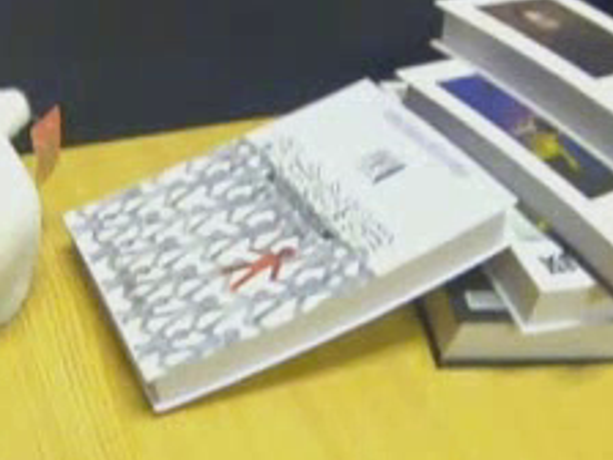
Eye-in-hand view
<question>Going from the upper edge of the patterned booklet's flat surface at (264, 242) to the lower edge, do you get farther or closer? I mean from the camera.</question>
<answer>Closer.</answer>
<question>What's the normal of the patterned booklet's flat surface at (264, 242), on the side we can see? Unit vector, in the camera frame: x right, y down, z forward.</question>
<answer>[-0.11, -0.74, -0.66]</answer>
